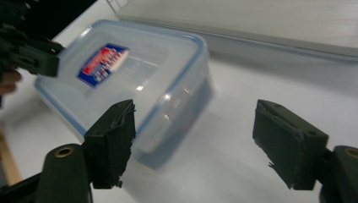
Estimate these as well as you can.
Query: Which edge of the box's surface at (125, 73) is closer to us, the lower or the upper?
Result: lower
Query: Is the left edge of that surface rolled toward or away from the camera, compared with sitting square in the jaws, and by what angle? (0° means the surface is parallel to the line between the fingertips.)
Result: 19 deg away
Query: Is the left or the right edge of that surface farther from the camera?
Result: left
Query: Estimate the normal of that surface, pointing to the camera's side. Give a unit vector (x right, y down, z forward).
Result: (-0.32, -0.51, -0.80)
